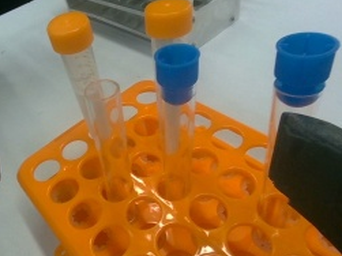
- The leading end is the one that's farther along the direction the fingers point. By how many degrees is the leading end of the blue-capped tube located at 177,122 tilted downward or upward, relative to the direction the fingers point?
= down by 61°
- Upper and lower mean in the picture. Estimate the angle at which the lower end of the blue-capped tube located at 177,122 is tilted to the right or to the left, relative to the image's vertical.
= 0°
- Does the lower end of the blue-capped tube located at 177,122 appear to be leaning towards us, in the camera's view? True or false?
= false
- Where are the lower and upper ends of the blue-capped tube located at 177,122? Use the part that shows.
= 177,200 and 177,44
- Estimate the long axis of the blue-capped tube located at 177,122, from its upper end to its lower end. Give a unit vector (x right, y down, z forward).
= x=0.02, y=0.67, z=0.74
